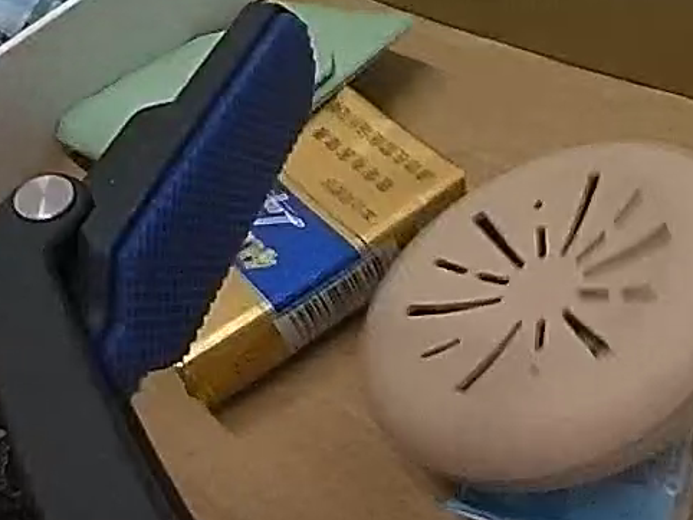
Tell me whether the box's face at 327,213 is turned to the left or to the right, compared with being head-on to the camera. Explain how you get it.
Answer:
Normal (right, down, forward): x=-0.20, y=-0.61, z=-0.77
Result: to the left
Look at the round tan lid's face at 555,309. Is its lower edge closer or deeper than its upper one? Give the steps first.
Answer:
Normal (right, down, forward): x=-0.45, y=-0.57, z=-0.69
Result: closer
